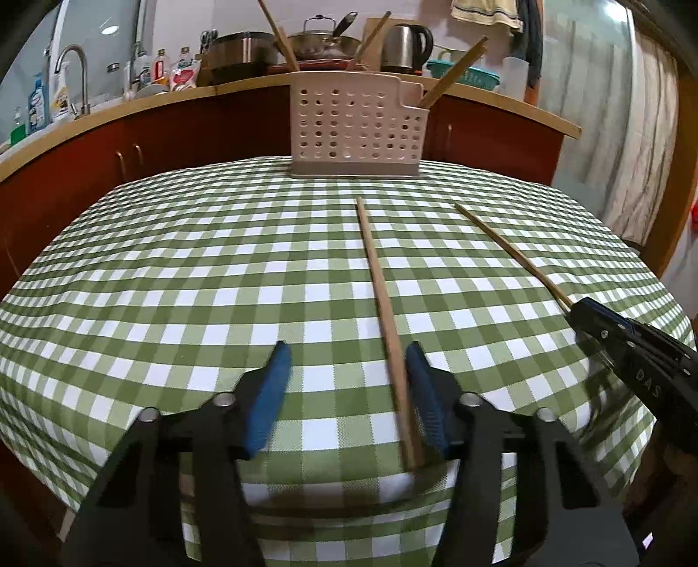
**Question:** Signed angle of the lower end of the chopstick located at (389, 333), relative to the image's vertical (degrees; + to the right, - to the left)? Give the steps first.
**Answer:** Ends: lower (415, 469); upper (357, 197)
Result: 12

